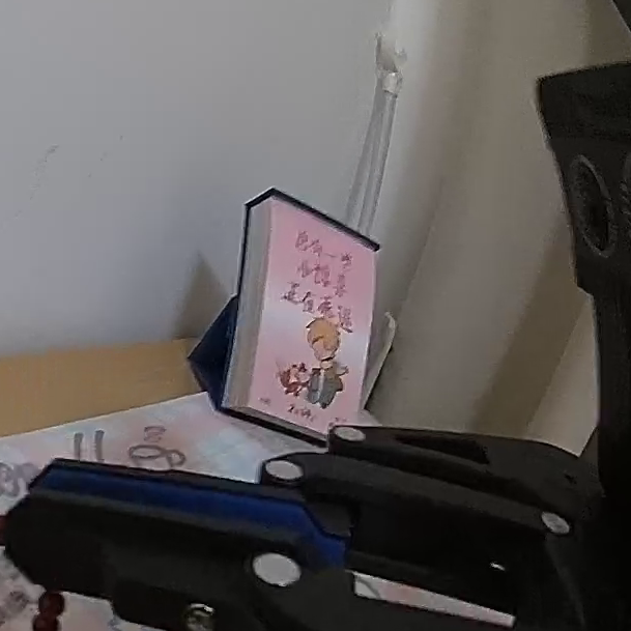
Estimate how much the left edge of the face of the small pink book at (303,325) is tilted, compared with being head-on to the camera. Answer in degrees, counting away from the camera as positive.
-35
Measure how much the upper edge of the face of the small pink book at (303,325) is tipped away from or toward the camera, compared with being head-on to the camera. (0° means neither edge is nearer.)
Away by 2°
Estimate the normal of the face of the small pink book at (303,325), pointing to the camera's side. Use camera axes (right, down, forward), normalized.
x=0.59, y=-0.05, z=-0.81
